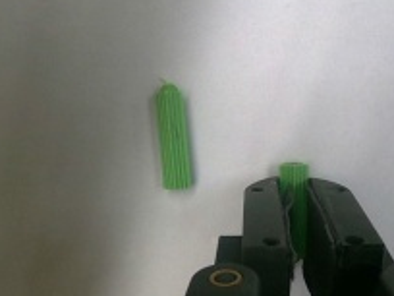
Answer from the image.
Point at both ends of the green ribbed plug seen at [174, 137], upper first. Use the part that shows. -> [169, 83] and [178, 189]
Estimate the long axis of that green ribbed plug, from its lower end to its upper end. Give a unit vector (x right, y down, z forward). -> (-0.08, -1.00, -0.06)
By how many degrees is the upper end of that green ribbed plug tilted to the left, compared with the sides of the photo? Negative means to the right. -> 5
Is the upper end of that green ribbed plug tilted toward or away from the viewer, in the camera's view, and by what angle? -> 2 degrees toward
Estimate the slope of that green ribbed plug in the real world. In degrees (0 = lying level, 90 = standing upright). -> 1 degree
